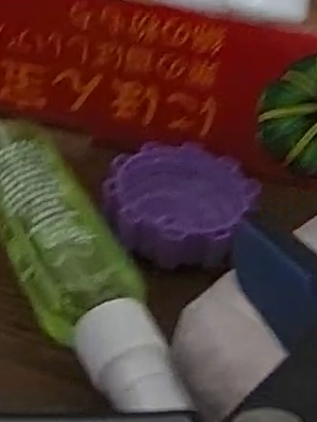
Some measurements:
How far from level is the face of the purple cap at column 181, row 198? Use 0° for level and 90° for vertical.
4°
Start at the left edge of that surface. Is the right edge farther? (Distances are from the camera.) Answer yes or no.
yes
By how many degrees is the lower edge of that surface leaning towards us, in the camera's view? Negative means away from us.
49
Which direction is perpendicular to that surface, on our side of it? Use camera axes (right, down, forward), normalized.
[0.13, -0.74, -0.66]
